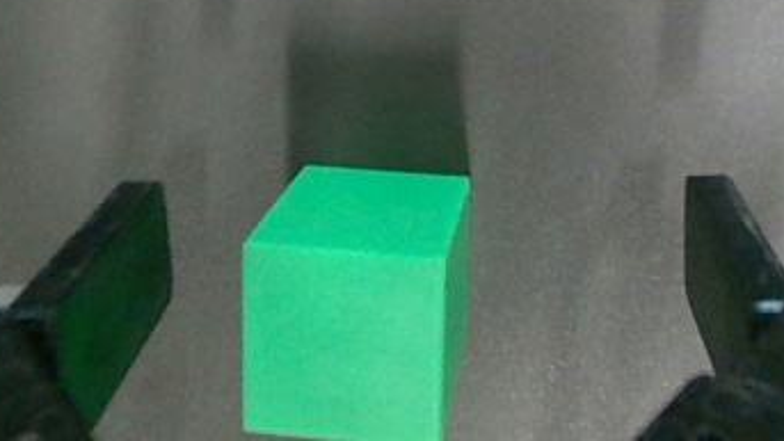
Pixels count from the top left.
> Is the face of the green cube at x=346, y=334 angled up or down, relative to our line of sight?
down
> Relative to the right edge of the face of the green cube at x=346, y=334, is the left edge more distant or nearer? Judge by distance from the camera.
more distant
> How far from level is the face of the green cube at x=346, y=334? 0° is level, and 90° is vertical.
4°
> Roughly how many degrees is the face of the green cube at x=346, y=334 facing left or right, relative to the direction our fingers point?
left by 7°
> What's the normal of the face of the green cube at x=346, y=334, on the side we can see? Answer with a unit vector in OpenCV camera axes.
(-0.22, 0.37, -0.90)
